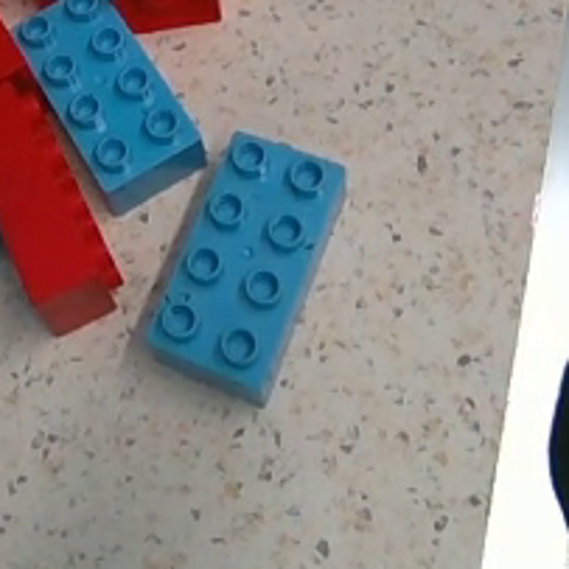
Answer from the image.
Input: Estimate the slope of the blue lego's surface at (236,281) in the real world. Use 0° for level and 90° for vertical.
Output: 1 degree
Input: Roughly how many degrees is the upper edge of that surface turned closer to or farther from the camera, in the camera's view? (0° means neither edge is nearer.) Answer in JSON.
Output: {"direction": "farther", "degrees": 18}
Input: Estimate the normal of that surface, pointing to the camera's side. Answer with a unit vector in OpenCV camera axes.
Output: [-0.03, -0.31, -0.95]
